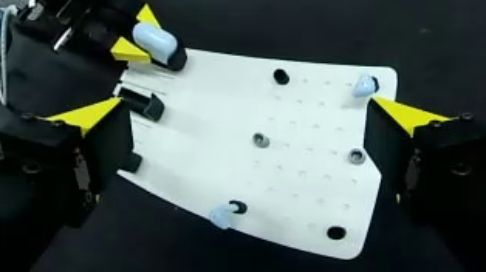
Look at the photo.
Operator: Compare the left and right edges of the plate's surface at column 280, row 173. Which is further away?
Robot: the left edge
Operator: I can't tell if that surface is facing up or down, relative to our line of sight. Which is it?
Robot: up
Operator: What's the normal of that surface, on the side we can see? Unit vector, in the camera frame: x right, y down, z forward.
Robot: [-0.39, -0.29, -0.88]
